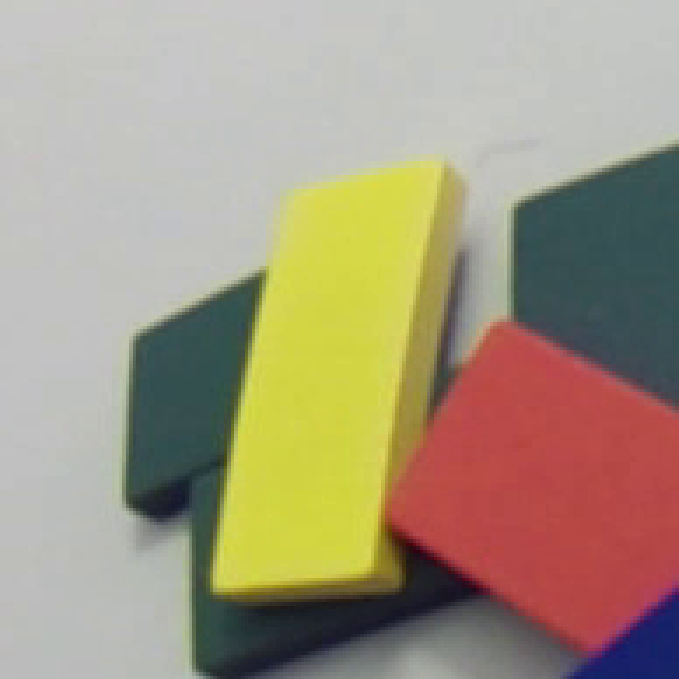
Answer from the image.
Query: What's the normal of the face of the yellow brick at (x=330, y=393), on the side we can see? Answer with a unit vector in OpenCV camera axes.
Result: x=-0.59, y=-0.36, z=-0.72
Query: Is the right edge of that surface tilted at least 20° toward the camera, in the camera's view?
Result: yes
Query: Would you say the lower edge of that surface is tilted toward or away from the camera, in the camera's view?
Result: toward
